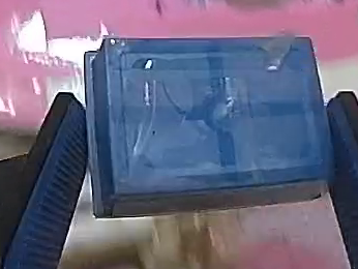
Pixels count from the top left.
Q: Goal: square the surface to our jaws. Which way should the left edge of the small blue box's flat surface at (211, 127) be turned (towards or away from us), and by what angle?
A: Turn it 9 deg away from us.
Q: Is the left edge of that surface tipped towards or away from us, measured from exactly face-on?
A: Towards.
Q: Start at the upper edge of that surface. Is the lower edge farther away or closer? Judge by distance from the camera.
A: Closer.
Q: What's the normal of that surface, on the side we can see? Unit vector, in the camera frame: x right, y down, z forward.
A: x=0.15, y=-0.29, z=-0.95
